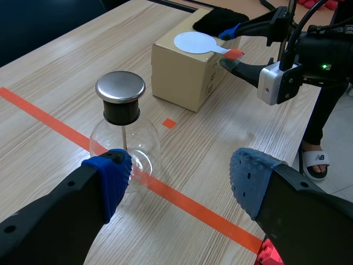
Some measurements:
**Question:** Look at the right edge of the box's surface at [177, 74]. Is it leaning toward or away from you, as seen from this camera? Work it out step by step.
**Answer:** Normal (right, down, forward): x=-0.49, y=0.58, z=-0.66
Result: Toward me

